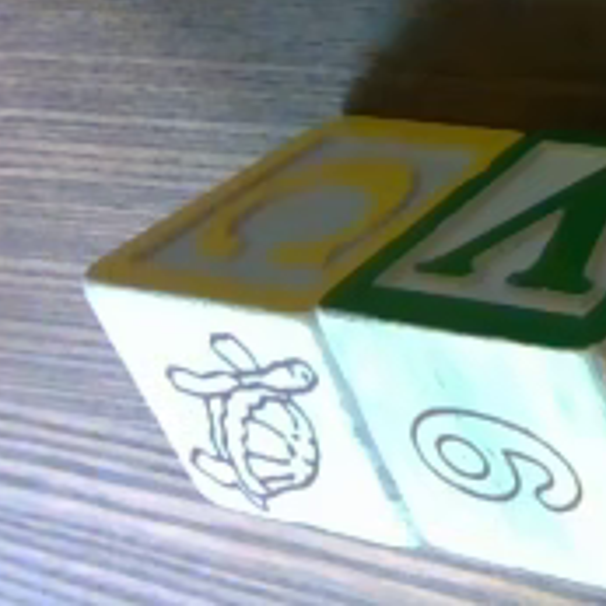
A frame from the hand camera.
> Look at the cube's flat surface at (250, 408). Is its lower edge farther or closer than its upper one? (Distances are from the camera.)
Farther.
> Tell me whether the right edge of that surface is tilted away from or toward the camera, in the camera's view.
Toward the camera.
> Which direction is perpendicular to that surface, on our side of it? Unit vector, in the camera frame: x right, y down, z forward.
(-0.68, 0.57, -0.46)
